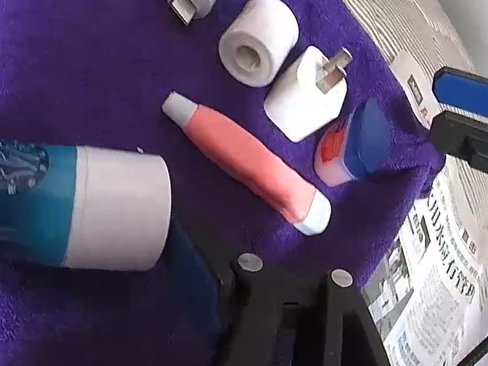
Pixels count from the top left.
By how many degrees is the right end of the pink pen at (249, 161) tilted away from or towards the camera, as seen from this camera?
20° away from the camera
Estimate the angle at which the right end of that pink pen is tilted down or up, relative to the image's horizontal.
38° down
